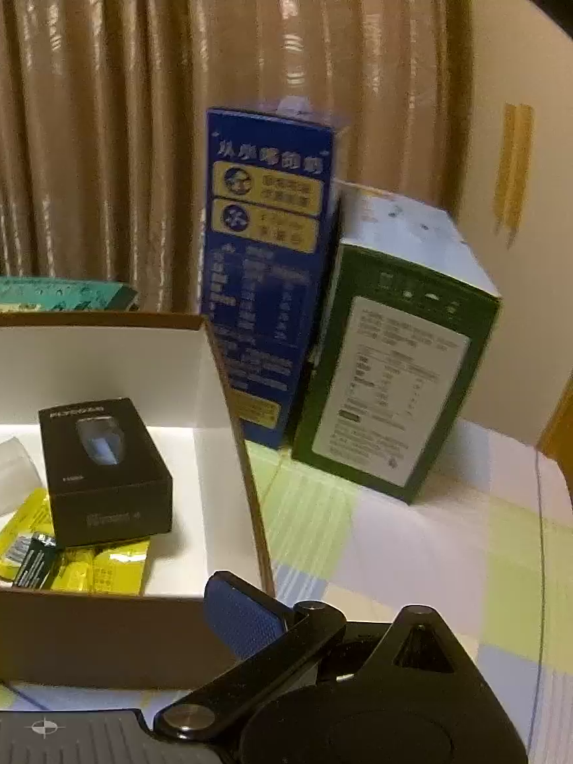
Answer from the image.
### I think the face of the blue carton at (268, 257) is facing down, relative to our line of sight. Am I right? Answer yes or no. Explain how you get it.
Normal (right, down, forward): x=-0.22, y=0.51, z=-0.83
Result: yes

